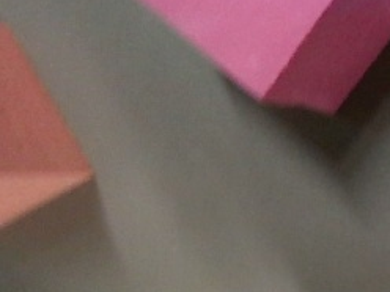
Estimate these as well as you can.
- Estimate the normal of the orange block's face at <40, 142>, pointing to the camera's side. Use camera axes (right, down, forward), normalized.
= x=0.77, y=-0.47, z=-0.42
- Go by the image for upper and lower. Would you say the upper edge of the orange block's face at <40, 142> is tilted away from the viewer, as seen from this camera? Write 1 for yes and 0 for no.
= 1
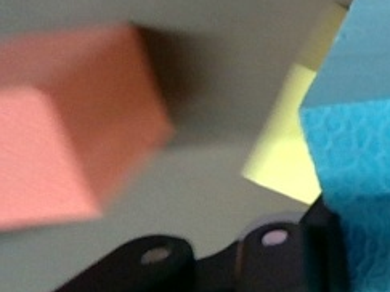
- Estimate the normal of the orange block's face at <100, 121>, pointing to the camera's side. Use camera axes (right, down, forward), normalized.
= x=0.87, y=-0.05, z=-0.48
